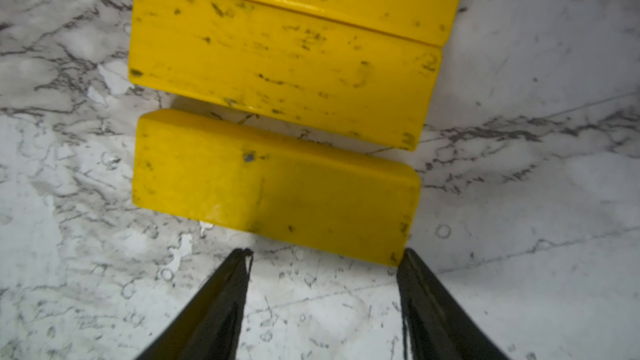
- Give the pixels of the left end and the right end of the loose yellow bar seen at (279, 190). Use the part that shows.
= (127, 148) and (416, 228)
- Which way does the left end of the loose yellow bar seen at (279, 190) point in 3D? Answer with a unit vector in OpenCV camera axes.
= [-0.97, -0.25, -0.05]
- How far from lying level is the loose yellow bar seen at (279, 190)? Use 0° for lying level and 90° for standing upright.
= 1 deg.
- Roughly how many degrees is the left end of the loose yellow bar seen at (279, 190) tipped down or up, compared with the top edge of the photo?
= 16 deg up.
